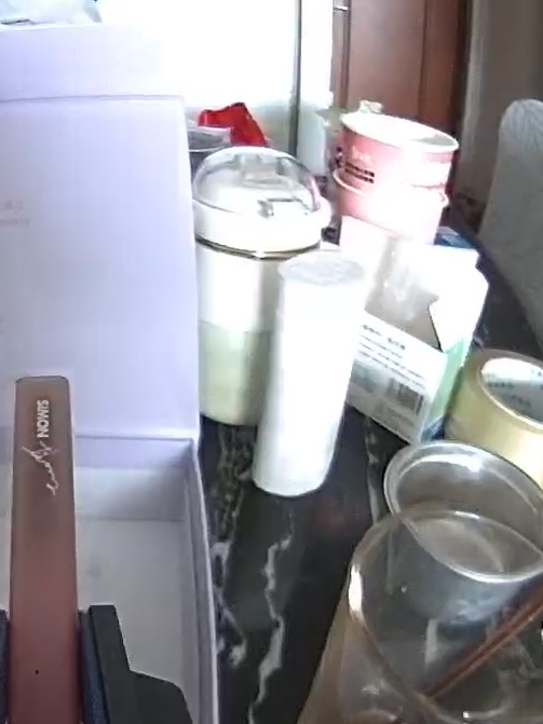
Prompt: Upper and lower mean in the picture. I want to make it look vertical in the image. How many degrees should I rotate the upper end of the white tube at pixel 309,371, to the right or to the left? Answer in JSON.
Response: {"turn": "left", "degrees": 10}

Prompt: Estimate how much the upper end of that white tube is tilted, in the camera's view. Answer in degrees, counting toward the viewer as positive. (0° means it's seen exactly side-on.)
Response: 31

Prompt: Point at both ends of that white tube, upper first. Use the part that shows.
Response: 328,244 and 283,497

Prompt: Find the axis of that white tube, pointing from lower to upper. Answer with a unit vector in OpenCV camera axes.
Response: x=0.13, y=-0.86, z=-0.49

